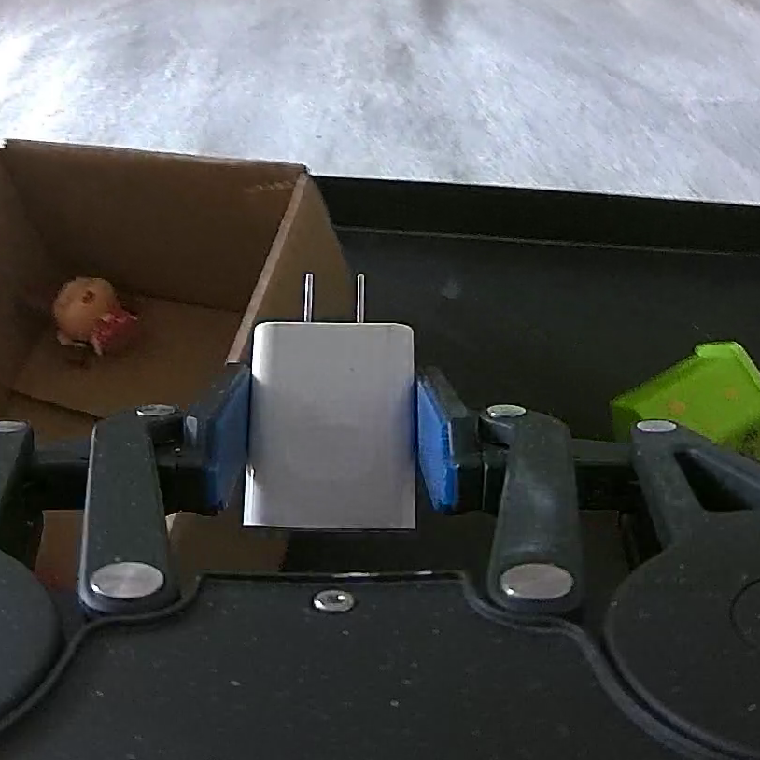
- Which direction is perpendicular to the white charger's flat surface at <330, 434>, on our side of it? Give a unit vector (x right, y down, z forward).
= [0.03, -0.14, -0.99]
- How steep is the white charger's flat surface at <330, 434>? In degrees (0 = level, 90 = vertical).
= 25°.
